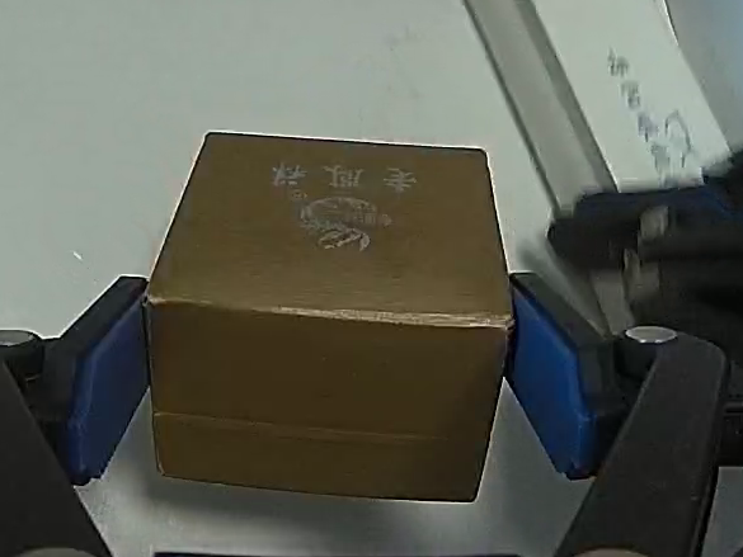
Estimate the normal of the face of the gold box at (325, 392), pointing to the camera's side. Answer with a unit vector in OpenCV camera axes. x=-0.07, y=0.53, z=-0.85
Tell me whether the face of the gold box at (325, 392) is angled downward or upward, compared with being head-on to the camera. down
